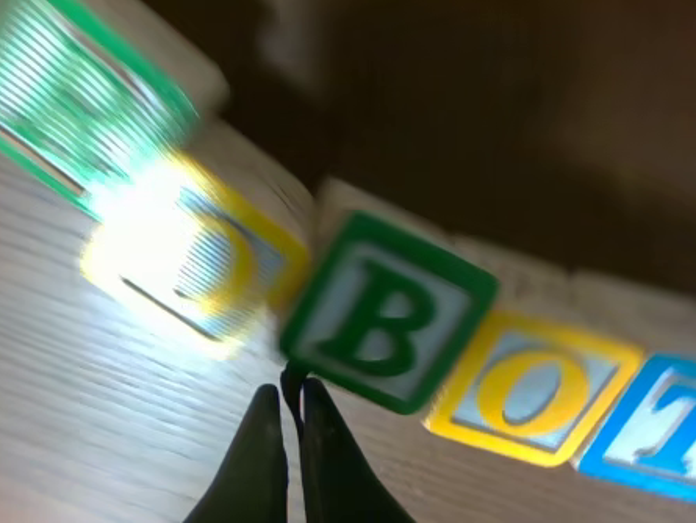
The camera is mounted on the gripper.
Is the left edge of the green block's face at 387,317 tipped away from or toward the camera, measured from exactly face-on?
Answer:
toward
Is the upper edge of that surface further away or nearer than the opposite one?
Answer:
nearer
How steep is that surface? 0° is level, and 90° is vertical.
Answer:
8°
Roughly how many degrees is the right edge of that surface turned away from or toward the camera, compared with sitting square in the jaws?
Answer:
0°
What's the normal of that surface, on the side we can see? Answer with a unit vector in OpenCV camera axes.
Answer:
x=0.14, y=0.31, z=-0.94
